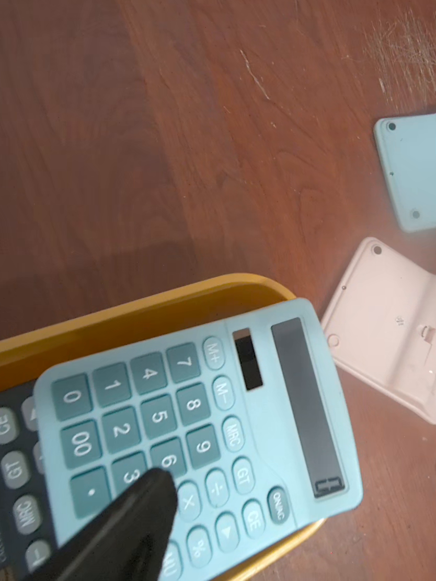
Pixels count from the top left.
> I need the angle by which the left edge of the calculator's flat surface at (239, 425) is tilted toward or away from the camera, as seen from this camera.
5° toward
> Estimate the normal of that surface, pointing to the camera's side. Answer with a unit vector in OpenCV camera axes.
x=0.03, y=-0.17, z=-0.98
